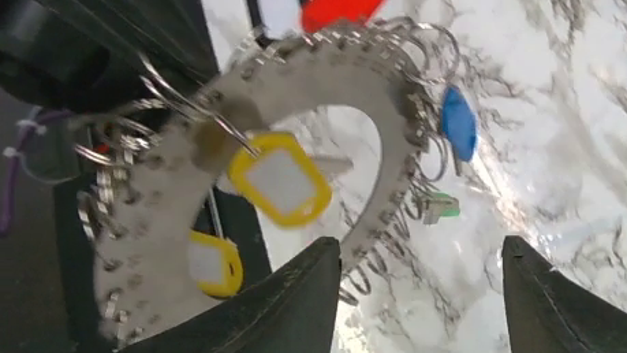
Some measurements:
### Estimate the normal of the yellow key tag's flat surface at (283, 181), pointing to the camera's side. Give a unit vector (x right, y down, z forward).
[0.28, 0.55, -0.79]

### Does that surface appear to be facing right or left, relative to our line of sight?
right

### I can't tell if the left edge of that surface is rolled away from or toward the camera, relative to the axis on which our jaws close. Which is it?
toward

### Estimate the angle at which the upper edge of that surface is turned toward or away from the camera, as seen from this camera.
35° toward

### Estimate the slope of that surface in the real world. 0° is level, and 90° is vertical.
67°

